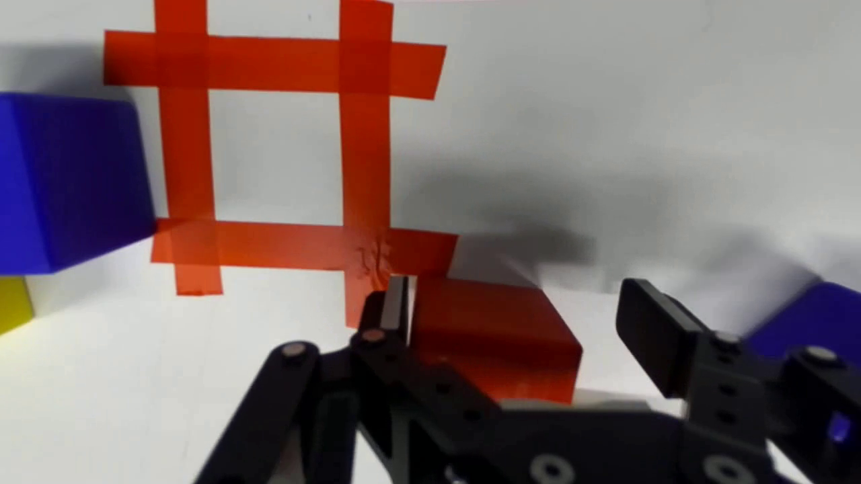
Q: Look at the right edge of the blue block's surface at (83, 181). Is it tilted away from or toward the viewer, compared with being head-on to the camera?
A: Away from the viewer.
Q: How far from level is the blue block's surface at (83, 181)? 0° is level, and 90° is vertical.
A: 90°.
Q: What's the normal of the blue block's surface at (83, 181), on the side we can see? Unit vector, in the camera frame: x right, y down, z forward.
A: [1.00, -0.01, -0.01]
